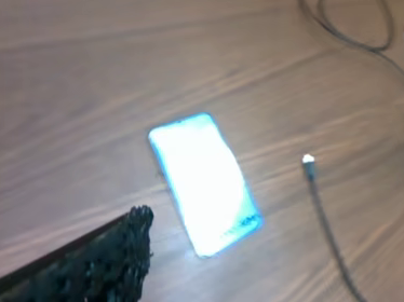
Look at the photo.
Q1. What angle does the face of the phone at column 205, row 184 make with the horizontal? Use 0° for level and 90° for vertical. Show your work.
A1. Normal (right, down, forward): [0.10, -0.33, -0.94]
Up: [0.10, -0.33, -0.94]
Result: 1 degree

